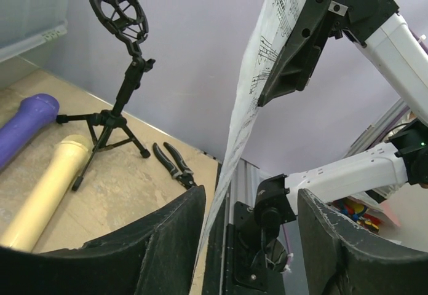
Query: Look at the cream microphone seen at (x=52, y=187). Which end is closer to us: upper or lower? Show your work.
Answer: Ends: lower (x=14, y=249); upper (x=83, y=135)
Axis, upper to lower (right, down, forward): x=0.01, y=0.65, z=-0.76
Result: the lower end
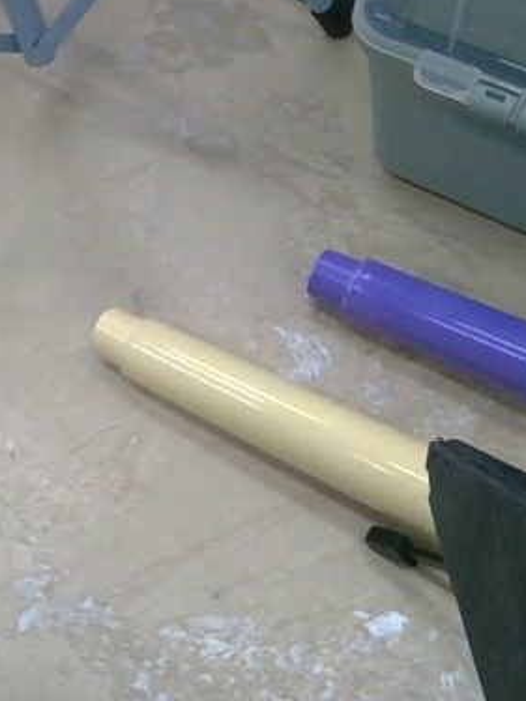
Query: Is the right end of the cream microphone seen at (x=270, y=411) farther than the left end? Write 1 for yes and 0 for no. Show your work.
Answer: Ends: right (x=455, y=507); left (x=97, y=322)
Axis, left to right (right, down, forward): x=0.86, y=0.42, z=-0.28
Result: 0
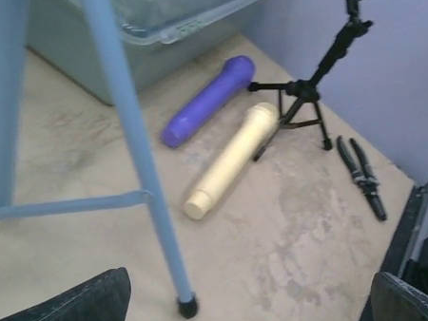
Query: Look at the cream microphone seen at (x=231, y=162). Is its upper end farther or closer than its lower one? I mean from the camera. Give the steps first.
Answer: Ends: upper (x=273, y=105); lower (x=190, y=217)
Axis, lower to upper (right, down, forward): x=0.44, y=-0.55, z=0.71
Result: farther
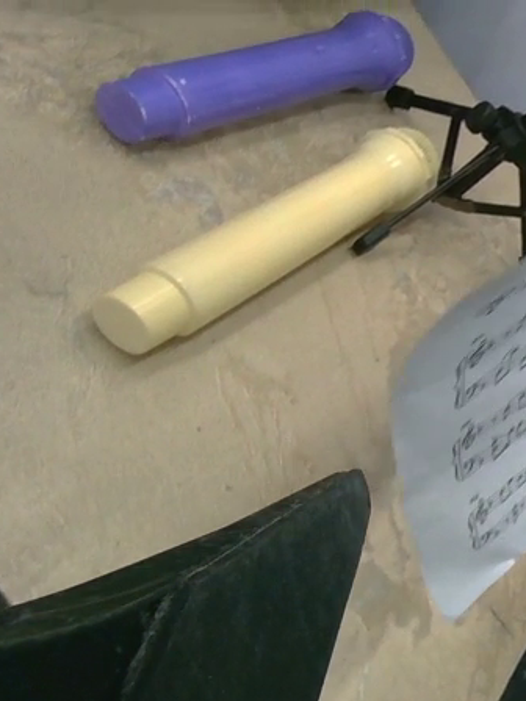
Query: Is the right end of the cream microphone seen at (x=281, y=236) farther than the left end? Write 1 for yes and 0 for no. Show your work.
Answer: Ends: right (x=434, y=148); left (x=107, y=337)
Axis, left to right (right, down, forward): x=0.60, y=-0.51, z=0.62
Result: 1
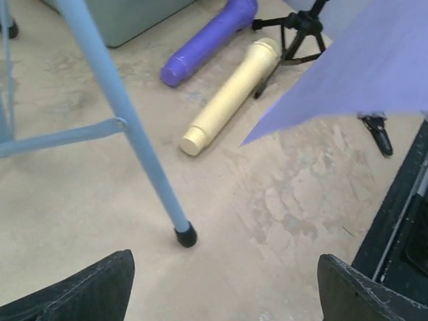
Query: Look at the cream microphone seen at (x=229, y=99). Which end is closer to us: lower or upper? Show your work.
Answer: Ends: lower (x=186, y=153); upper (x=275, y=41)
Axis, upper to lower (right, down, forward): x=-0.47, y=0.66, z=-0.59
Result: the lower end
